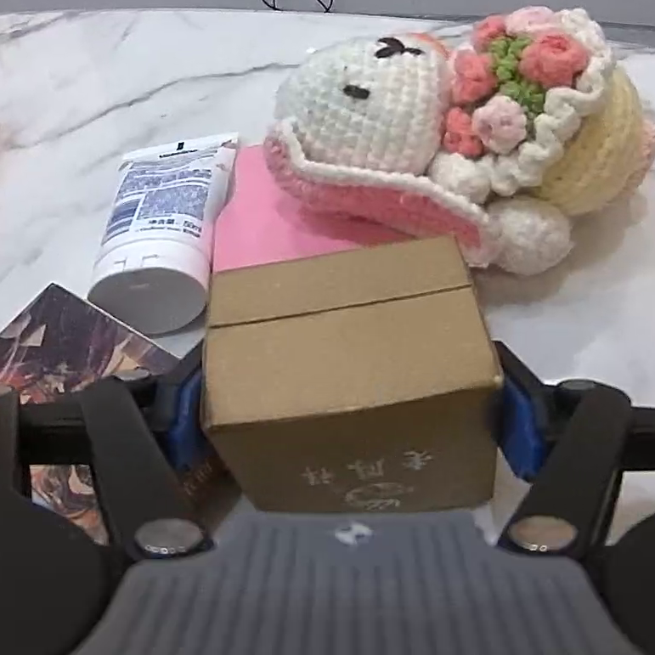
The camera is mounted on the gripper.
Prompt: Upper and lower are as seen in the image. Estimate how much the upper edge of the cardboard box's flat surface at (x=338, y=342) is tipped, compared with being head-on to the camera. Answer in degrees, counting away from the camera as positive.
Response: 36

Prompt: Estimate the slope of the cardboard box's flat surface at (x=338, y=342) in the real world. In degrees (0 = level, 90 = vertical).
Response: 2 degrees

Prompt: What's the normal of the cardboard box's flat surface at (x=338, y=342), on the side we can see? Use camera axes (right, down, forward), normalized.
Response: x=-0.13, y=-0.60, z=-0.79

